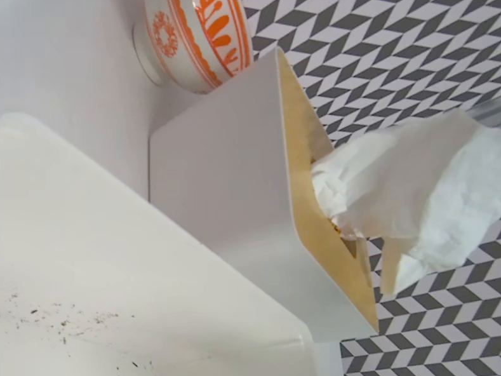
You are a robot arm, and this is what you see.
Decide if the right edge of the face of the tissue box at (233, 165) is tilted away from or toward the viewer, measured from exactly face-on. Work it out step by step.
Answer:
Normal (right, down, forward): x=-0.44, y=-0.45, z=-0.78
Result: Toward the viewer
